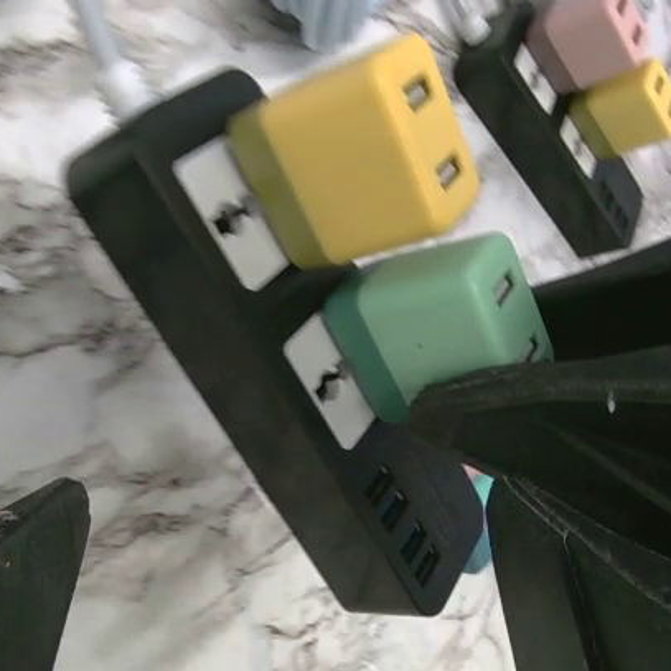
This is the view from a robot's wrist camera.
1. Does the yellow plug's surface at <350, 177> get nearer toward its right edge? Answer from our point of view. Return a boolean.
true
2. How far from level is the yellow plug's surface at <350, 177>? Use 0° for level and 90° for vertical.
77°
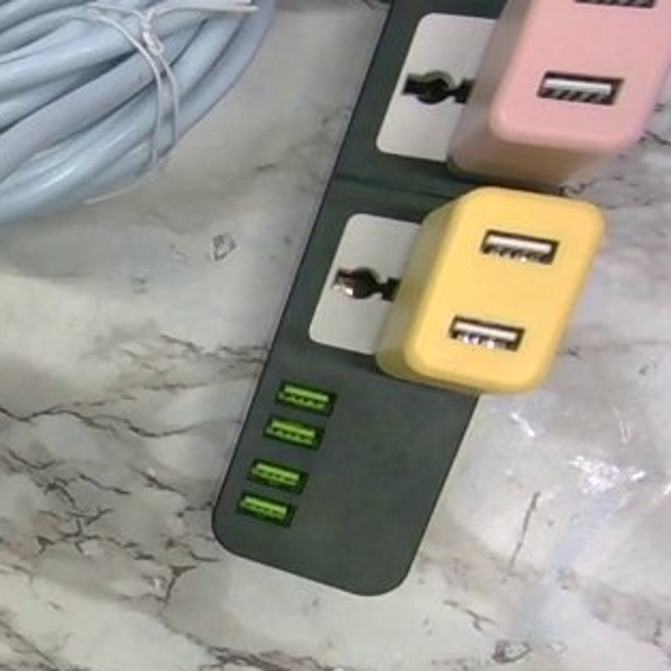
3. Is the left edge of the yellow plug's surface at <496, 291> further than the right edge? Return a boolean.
false
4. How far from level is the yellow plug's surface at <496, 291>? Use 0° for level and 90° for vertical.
2°
